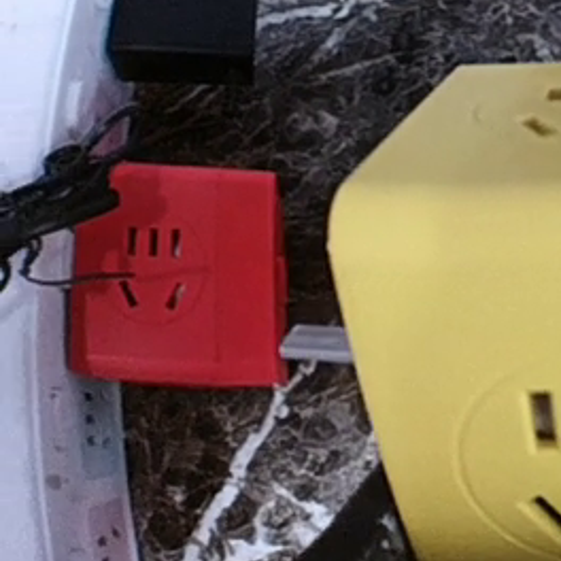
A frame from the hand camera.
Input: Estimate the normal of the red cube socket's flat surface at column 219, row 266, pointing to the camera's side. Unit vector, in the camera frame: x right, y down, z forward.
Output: (-0.05, -0.17, -0.98)
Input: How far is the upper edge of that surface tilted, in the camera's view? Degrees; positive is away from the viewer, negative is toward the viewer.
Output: 11
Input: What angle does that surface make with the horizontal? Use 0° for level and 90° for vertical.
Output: 0 deg.
